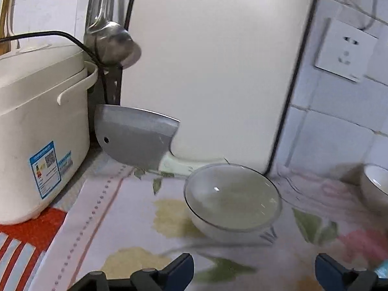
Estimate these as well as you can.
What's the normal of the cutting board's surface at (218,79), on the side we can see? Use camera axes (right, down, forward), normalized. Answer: x=-0.19, y=0.36, z=-0.91
